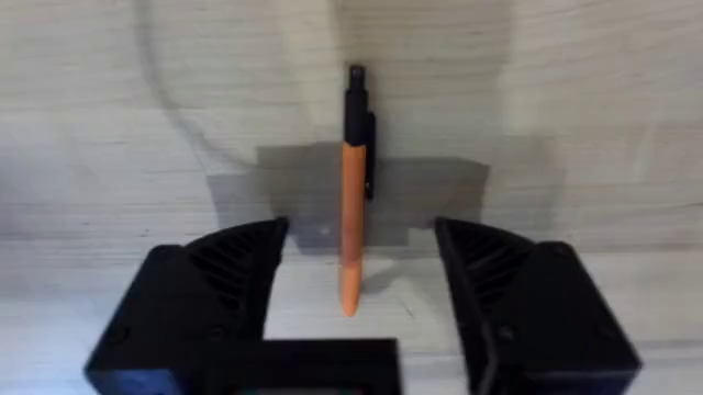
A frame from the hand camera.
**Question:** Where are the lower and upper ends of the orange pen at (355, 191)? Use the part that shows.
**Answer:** (348, 315) and (362, 66)

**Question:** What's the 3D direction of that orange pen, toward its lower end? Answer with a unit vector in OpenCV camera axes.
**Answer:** x=-0.04, y=0.86, z=0.51

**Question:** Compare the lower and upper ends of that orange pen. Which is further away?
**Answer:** lower

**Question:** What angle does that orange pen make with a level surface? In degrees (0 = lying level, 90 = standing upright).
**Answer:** 3 deg

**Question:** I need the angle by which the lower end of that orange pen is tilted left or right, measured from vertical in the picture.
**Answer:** left by 3 deg

